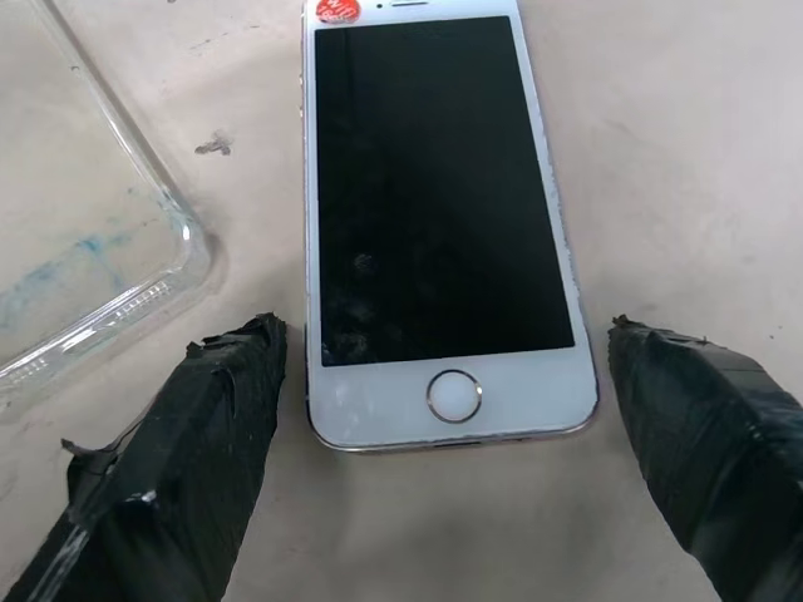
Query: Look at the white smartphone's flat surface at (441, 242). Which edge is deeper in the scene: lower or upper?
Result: the upper edge
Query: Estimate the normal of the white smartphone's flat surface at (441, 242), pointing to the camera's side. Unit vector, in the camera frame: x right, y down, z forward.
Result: (0.02, -0.32, -0.95)
